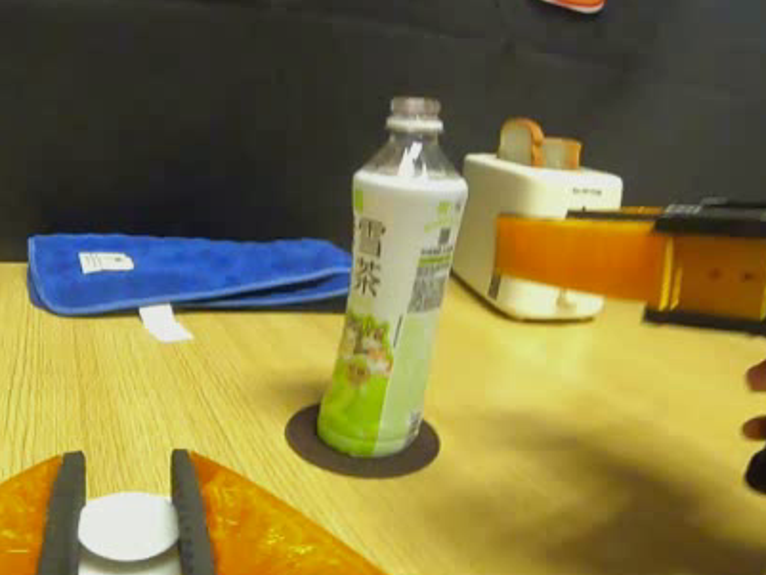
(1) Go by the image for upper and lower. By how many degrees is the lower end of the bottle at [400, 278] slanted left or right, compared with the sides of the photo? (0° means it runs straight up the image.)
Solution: Left by 8°
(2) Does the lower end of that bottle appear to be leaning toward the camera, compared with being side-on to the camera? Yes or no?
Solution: No
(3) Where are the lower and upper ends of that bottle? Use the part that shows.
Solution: [363, 457] and [415, 97]
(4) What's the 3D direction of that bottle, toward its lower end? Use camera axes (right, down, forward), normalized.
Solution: [-0.11, 0.94, 0.33]
